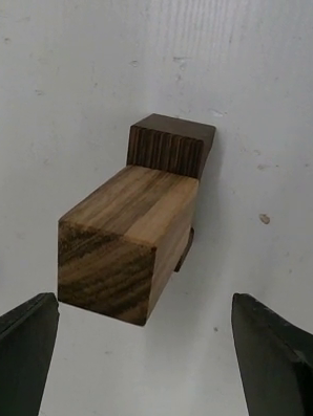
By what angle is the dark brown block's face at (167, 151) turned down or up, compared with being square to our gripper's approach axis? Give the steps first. Normal (right, down, forward): [-0.25, 0.25, -0.94]
Fingers: [0.00, -0.70, 0.72]
Result: 29 degrees up
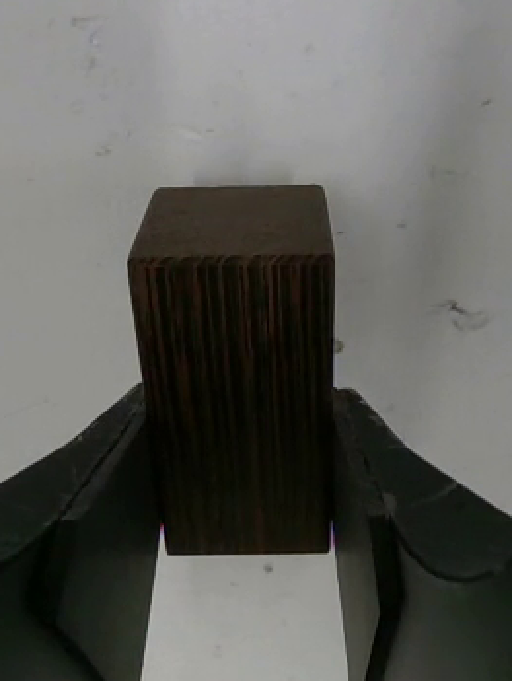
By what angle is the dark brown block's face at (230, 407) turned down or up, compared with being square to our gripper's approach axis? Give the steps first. Normal (right, down, forward): [-0.06, 0.50, -0.86]
Fingers: [0.01, -0.79, 0.61]
Result: 23 degrees up
